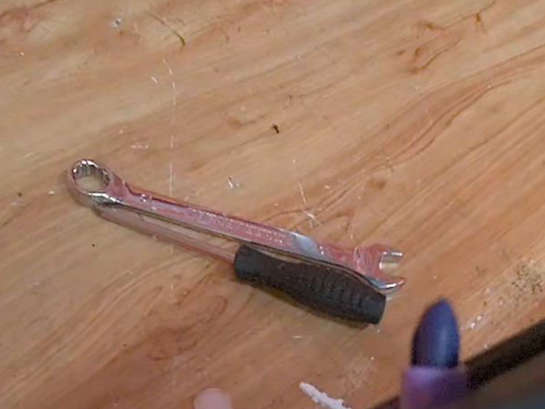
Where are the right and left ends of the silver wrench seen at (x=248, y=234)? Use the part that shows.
(x=405, y=271) and (x=67, y=191)
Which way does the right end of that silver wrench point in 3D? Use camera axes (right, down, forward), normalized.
[0.98, 0.17, -0.10]
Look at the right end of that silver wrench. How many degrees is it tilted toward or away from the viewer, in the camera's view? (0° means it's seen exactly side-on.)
Toward by 8°.
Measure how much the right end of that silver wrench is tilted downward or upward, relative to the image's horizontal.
Down by 13°.
